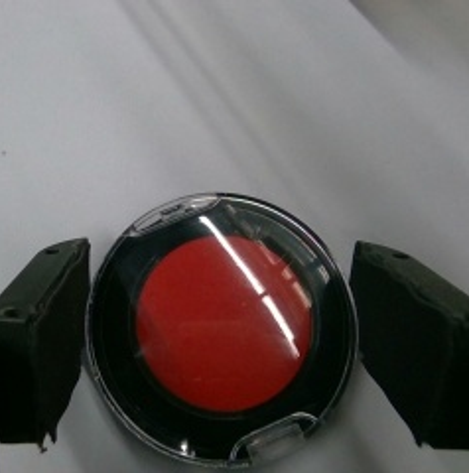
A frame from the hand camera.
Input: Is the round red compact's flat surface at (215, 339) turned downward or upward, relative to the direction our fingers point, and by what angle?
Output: Upward by 33 degrees
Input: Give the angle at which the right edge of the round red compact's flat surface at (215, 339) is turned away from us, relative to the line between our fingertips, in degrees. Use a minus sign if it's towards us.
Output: -1
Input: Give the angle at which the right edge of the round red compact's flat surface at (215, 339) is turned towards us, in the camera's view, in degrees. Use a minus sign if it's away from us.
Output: -5
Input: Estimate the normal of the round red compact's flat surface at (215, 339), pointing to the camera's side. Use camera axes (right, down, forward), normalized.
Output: [0.12, -0.28, -0.95]
